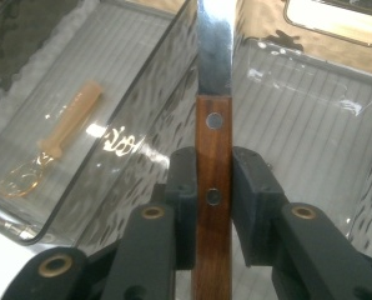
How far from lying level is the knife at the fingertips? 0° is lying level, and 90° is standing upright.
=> 21°
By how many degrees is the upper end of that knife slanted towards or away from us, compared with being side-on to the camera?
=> 0°
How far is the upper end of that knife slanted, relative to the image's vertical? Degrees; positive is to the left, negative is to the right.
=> -1
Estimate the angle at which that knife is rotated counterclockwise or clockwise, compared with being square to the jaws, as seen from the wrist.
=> 1° CW
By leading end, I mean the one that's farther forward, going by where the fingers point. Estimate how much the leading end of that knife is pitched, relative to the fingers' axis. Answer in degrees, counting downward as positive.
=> -72
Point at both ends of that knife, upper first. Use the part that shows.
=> (x=215, y=0) and (x=211, y=299)
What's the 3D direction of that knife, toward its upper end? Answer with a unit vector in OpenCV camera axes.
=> [0.01, -1.00, 0.00]
